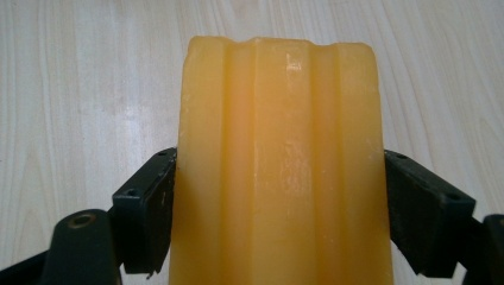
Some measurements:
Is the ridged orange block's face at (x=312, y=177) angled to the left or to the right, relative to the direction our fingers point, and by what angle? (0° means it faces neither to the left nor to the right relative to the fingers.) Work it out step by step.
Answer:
Normal (right, down, forward): x=0.09, y=-0.18, z=-0.98
Fingers: x=-0.01, y=-0.31, z=0.95
Result: Right by 5 degrees
